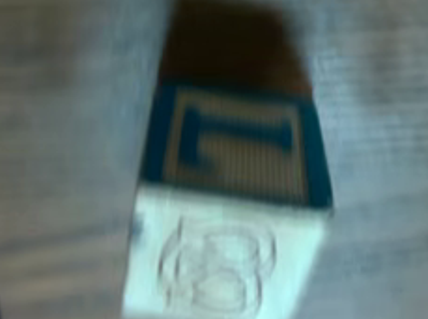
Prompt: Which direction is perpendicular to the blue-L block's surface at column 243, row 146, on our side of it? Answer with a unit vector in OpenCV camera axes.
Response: x=0.16, y=-0.74, z=-0.65

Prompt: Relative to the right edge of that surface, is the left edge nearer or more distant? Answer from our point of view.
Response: nearer

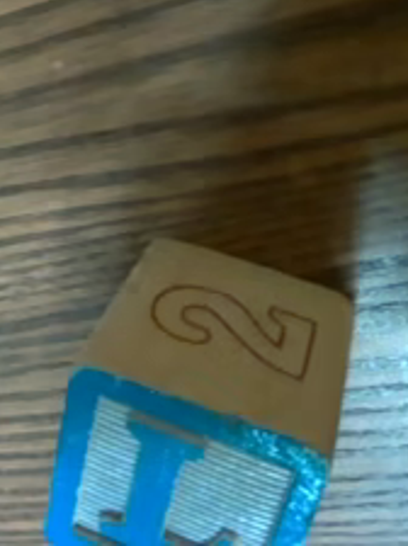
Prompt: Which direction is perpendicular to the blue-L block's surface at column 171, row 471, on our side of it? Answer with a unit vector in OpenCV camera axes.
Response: x=-0.23, y=0.38, z=-0.90

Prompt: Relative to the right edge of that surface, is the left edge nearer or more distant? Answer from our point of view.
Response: more distant

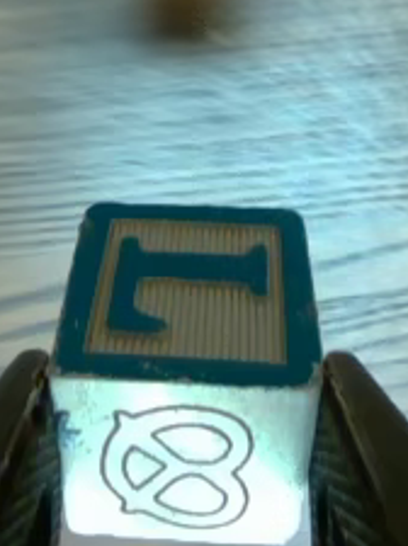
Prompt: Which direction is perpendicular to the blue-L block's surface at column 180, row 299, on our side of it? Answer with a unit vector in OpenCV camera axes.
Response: x=0.04, y=-0.70, z=-0.72

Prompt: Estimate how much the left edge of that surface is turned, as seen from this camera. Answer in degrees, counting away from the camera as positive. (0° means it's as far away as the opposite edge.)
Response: -2

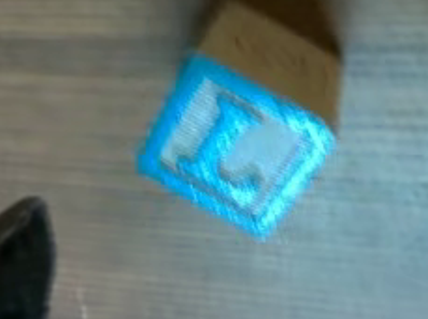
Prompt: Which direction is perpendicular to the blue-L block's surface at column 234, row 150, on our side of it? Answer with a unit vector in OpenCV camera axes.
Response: x=-0.23, y=0.53, z=-0.82

